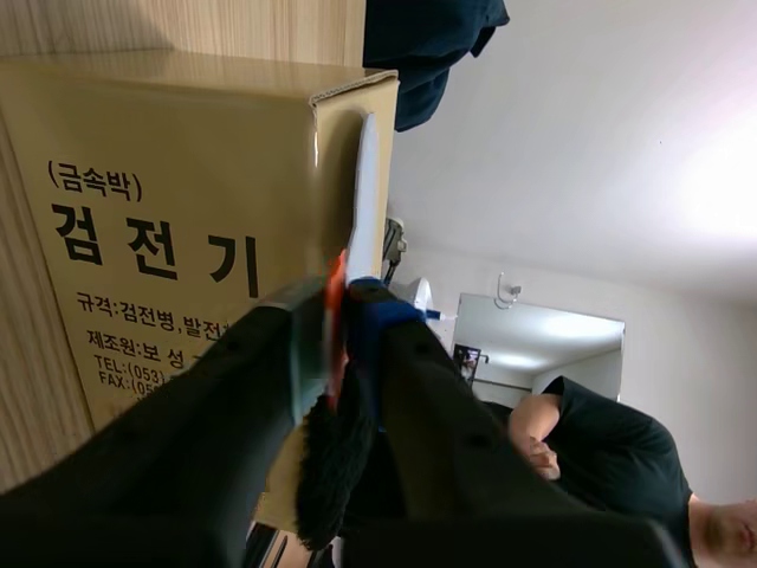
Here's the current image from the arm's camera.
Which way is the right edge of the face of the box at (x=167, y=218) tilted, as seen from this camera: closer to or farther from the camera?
Closer
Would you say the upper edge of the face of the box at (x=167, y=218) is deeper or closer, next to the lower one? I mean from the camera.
Closer
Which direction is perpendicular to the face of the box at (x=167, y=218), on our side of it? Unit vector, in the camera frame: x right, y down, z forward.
(-0.25, 0.45, -0.85)
